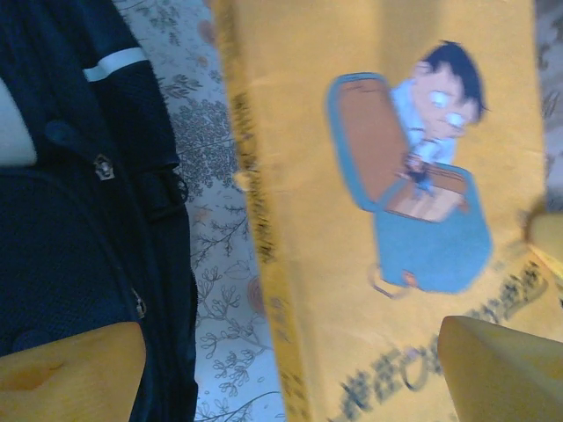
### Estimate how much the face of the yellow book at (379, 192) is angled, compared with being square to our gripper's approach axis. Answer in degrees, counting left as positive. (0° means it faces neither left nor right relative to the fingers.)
-23

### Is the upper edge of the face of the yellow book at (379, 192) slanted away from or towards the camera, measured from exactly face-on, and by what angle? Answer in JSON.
{"direction": "away", "degrees": 7}

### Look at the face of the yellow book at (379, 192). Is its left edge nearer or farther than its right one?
Nearer.

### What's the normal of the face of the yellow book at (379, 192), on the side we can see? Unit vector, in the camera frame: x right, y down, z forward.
x=0.33, y=-0.06, z=-0.94

